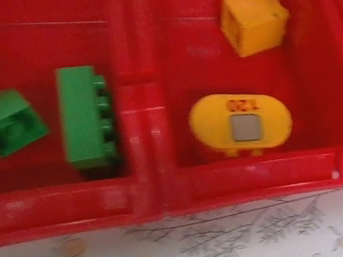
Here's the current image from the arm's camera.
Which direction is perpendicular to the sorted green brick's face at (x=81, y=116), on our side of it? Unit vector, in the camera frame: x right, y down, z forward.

x=-0.10, y=-0.49, z=-0.86

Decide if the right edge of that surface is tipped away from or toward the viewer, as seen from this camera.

toward

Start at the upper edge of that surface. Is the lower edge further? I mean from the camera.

nope

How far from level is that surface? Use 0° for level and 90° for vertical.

1°

